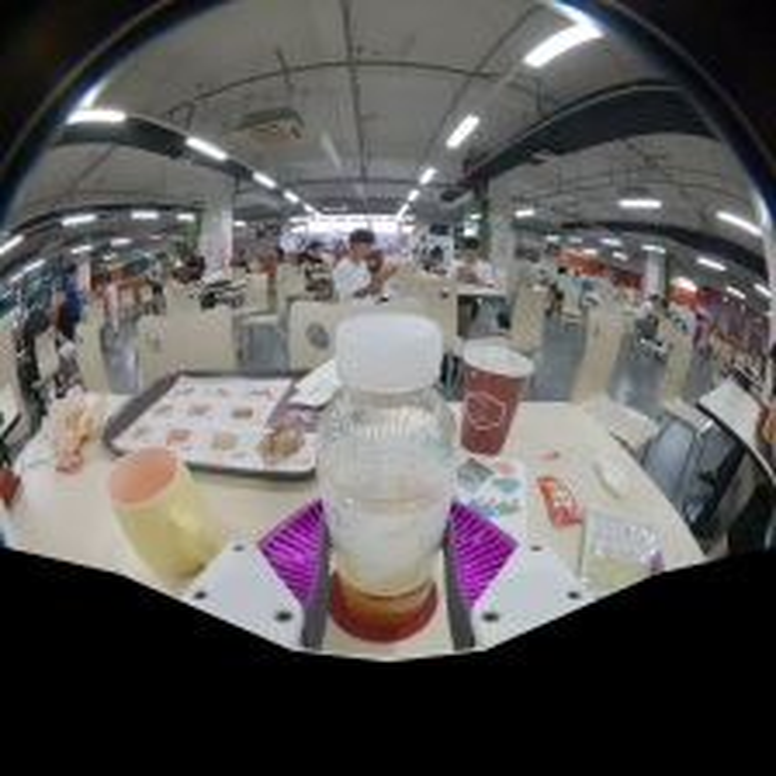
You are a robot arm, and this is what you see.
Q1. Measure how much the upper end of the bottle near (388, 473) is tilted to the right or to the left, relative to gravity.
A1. To the left by 4 deg.

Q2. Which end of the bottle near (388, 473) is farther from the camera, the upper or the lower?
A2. The lower end.

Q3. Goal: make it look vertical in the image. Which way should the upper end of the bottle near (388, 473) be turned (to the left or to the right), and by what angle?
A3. Turn it to the right by 1 deg.

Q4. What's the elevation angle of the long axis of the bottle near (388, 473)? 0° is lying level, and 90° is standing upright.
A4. 84 deg.

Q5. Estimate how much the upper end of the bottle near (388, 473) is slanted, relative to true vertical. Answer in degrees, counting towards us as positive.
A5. -5

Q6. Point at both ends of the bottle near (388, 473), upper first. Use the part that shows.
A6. (387, 316) and (390, 625)

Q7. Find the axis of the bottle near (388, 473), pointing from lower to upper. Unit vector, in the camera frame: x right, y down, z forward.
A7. [-0.01, -0.95, -0.31]

